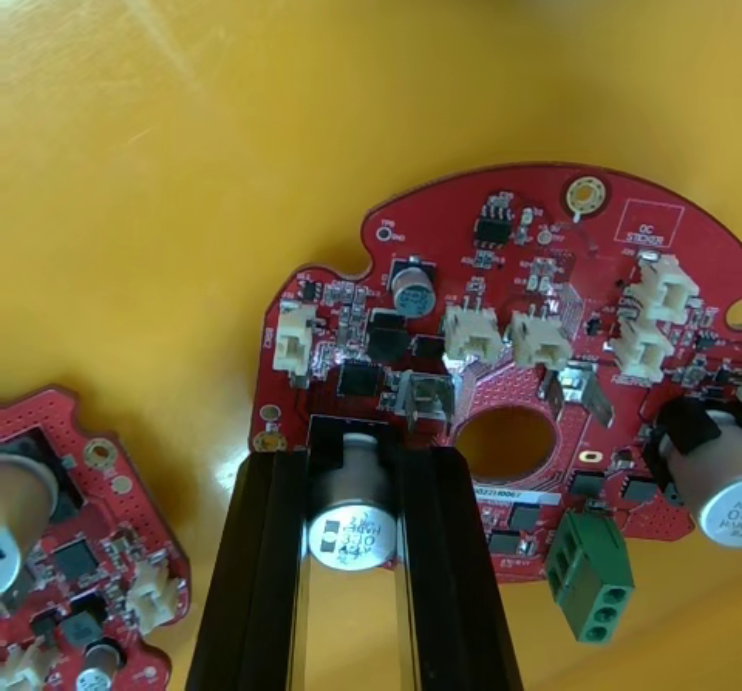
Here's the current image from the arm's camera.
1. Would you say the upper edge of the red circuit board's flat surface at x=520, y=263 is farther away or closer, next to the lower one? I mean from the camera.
Closer.
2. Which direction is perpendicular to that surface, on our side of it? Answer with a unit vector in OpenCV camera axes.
x=0.05, y=0.55, z=-0.83
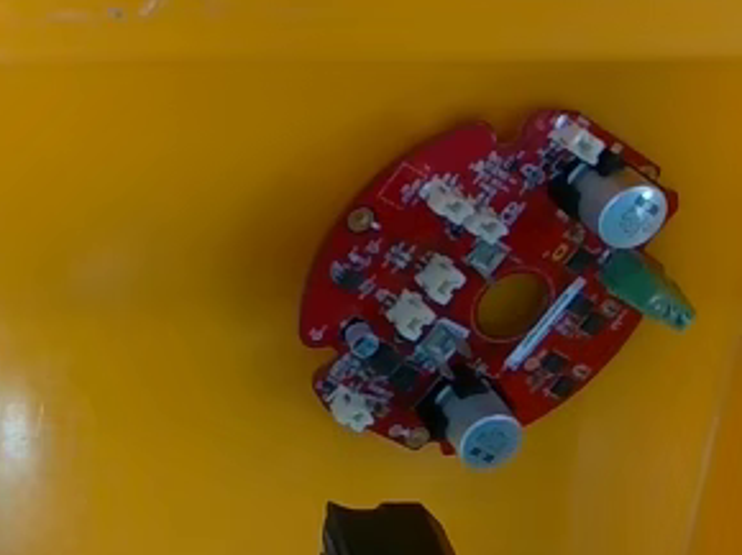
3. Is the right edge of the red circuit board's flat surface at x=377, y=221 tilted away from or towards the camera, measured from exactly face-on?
Away.
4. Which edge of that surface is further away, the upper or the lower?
Lower.
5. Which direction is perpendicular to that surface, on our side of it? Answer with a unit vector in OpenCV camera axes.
x=0.38, y=0.55, z=-0.74
